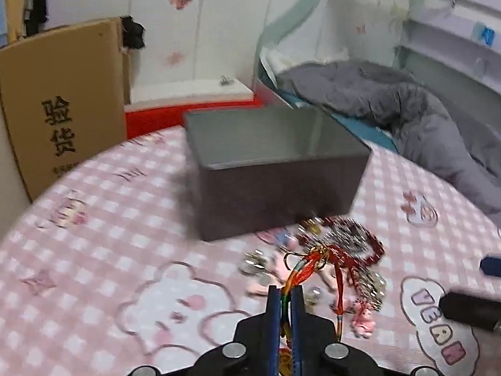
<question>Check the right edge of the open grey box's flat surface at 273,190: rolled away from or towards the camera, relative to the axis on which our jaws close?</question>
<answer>Away from the camera</answer>
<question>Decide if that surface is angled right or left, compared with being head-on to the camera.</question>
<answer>Right</answer>
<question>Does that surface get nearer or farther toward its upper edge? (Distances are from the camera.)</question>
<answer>Nearer</answer>
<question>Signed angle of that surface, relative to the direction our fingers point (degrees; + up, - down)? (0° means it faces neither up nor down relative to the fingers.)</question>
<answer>-31</answer>
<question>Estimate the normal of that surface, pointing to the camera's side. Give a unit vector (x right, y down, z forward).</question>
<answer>(0.32, 0.59, -0.74)</answer>
